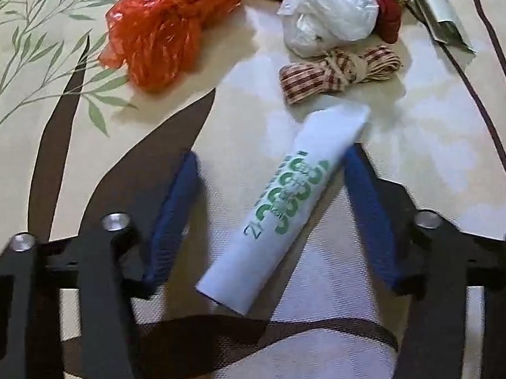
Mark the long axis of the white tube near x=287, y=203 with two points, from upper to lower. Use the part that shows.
x=350, y=95 and x=218, y=305
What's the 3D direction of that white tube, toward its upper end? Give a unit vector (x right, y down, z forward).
[0.53, -0.77, 0.35]
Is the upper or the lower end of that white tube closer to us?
the lower end
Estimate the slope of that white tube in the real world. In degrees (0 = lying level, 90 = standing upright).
5 degrees
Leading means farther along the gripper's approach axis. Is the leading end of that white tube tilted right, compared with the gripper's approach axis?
yes
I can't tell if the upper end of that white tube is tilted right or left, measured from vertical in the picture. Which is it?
right
